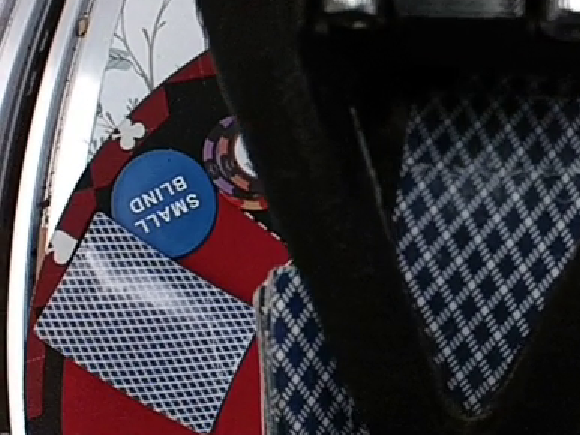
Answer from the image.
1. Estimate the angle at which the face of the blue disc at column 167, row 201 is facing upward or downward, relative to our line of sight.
13° up.
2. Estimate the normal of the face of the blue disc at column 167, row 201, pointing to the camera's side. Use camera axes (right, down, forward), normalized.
[0.23, -0.20, -0.95]
